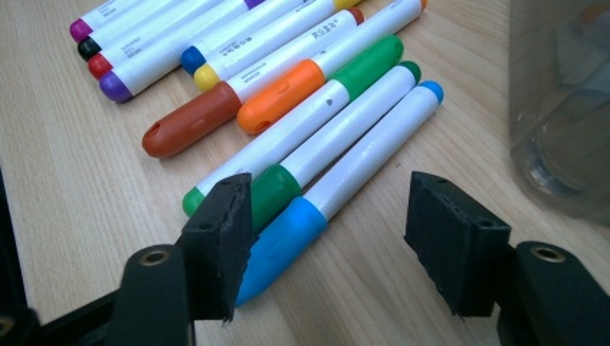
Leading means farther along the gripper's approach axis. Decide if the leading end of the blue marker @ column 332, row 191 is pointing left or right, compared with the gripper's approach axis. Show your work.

Ends: upper column 437, row 83; lower column 229, row 297
Axis, lower to upper (right, down, forward): (0.68, -0.65, 0.35)
Fingers: (-0.01, -0.31, 0.95)
Result: Right

